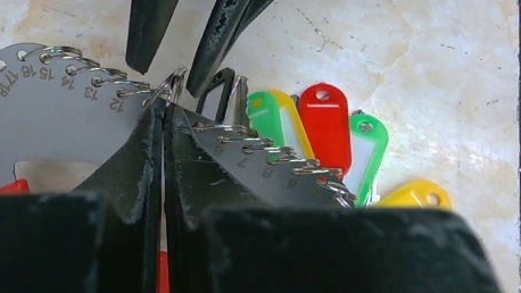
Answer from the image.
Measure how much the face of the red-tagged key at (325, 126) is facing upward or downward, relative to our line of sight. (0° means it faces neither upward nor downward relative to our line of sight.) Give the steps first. Normal (right, down, forward): x=0.03, y=-0.30, z=-0.95
Result: 20 degrees up.
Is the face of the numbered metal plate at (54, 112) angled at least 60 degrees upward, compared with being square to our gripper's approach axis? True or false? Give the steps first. Normal (right, down, forward): x=0.09, y=0.30, z=-0.95
Fingers: x=-0.11, y=-0.87, z=0.48
Result: False.
